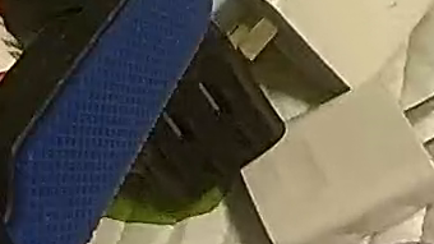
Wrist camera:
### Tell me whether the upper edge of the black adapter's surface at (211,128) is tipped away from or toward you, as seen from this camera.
Toward

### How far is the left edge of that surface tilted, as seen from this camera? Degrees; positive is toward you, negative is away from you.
17

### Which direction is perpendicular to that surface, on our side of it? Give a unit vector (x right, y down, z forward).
x=0.27, y=0.43, z=-0.86

